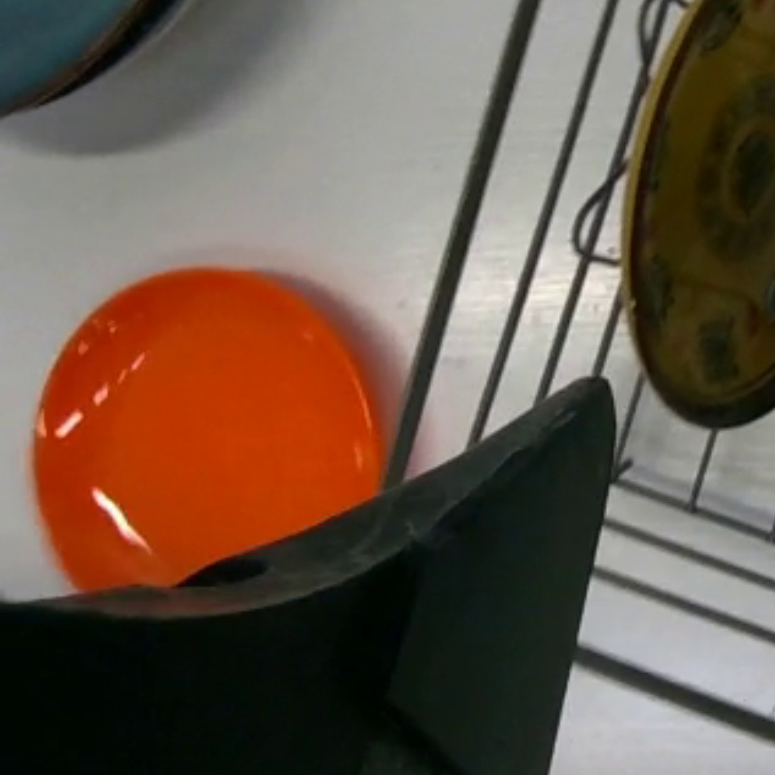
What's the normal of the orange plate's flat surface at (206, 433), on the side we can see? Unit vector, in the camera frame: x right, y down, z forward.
(-0.53, 0.10, -0.84)
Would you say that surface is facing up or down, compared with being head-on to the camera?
down
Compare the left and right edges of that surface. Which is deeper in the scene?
the left edge
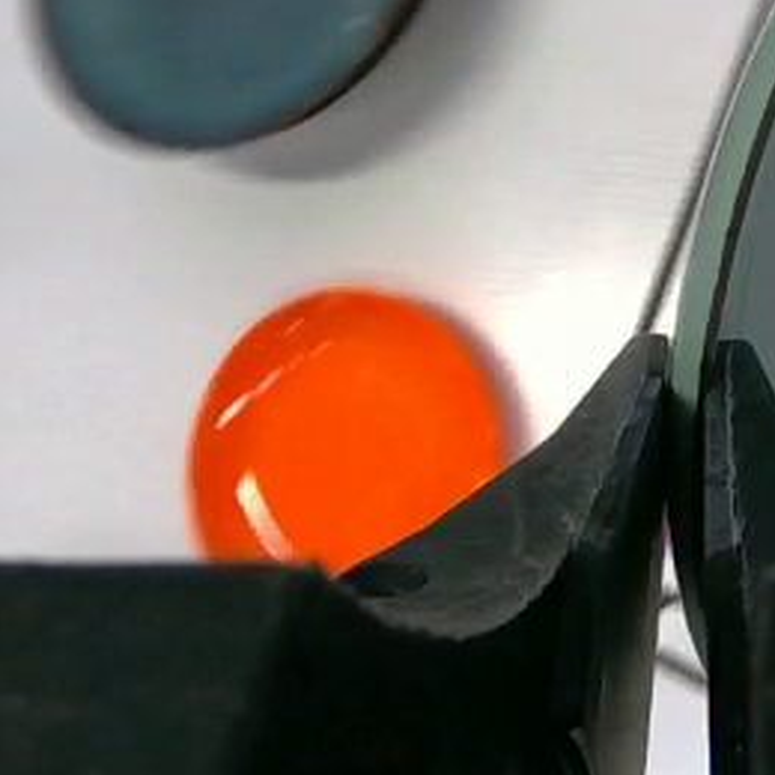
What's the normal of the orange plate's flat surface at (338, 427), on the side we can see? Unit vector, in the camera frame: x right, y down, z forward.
(-0.56, -0.03, -0.83)
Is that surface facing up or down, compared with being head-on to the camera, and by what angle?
0°
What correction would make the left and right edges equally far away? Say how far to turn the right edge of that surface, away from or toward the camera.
turn it 36° away from the camera
